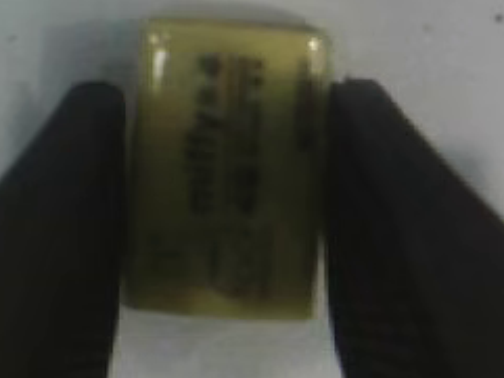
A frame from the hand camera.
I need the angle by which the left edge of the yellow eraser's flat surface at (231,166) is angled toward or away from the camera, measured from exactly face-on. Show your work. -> Normal (right, down, forward): [0.00, 0.24, -0.97]
Result: away by 1°
